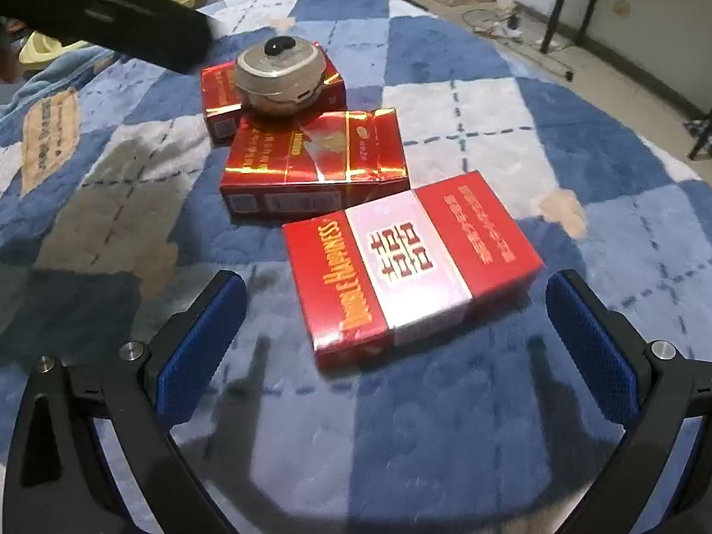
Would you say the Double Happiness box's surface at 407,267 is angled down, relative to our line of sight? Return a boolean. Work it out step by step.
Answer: Normal (right, down, forward): [-0.09, -0.48, -0.87]
Result: False
